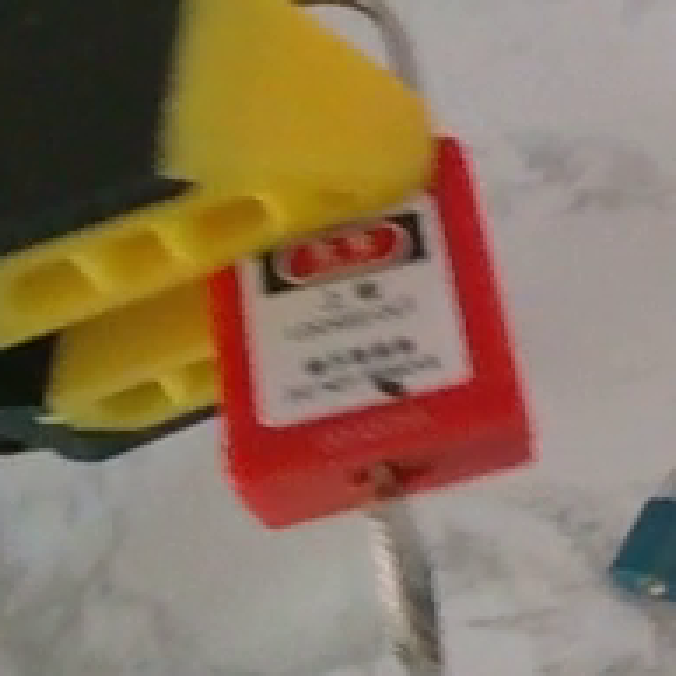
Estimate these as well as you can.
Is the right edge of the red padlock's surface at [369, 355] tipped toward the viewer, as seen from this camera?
yes
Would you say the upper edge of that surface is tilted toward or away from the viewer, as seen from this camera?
away
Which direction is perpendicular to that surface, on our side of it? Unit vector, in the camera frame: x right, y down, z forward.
[-0.20, -0.42, -0.88]
